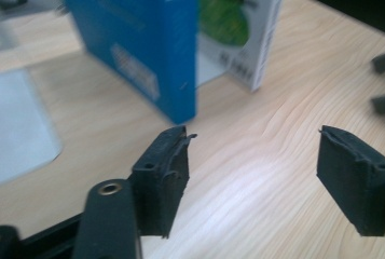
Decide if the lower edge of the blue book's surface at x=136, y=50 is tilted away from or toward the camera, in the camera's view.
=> away from the camera
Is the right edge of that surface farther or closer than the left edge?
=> closer
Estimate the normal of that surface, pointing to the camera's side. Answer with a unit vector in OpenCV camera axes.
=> x=-0.73, y=0.54, z=-0.42
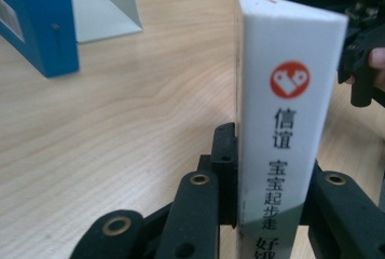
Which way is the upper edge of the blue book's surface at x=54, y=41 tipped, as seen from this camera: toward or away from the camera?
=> toward the camera
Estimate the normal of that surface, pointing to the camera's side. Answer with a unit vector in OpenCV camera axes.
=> x=0.64, y=0.70, z=-0.32
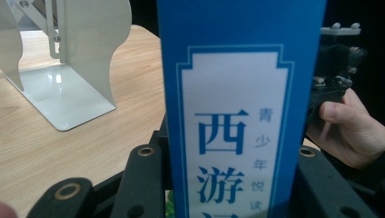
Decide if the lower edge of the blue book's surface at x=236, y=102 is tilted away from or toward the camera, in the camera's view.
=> away from the camera
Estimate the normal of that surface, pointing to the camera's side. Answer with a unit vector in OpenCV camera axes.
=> x=-0.06, y=0.40, z=-0.92
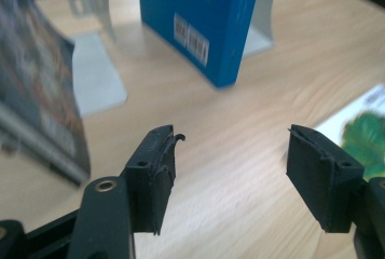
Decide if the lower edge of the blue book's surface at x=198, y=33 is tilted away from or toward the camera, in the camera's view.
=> away from the camera
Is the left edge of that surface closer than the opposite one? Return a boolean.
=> false
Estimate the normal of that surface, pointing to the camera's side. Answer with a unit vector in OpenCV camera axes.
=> x=-0.80, y=0.48, z=-0.38
